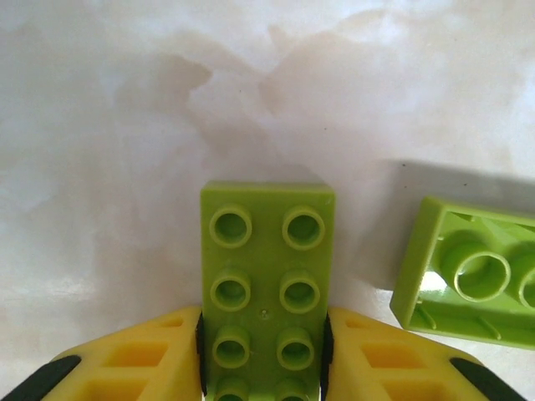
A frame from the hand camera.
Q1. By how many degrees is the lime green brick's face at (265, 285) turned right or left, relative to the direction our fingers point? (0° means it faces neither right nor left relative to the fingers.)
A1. 1° right.

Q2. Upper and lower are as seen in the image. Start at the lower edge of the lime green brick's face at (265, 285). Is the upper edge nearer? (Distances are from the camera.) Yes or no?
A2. Yes.

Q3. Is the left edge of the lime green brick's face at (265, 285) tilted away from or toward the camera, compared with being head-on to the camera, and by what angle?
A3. 1° toward.

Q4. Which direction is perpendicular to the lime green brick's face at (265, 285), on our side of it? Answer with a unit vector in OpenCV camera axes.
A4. [0.02, 0.22, -0.98]

